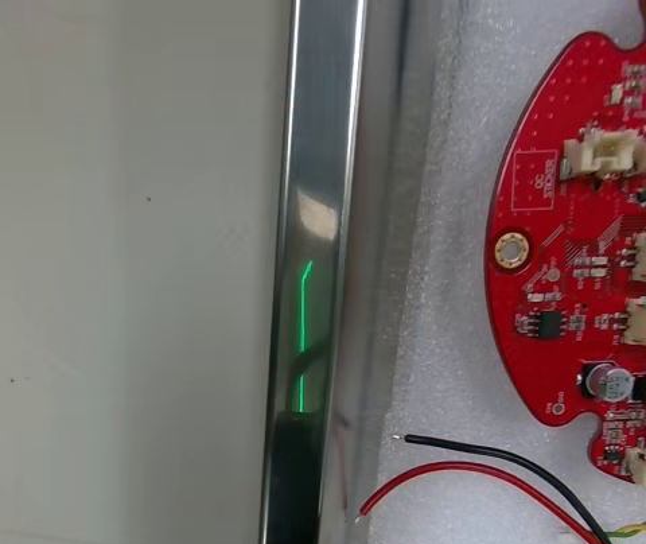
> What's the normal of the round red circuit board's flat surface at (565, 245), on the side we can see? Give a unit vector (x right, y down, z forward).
[-0.06, 0.01, -1.00]
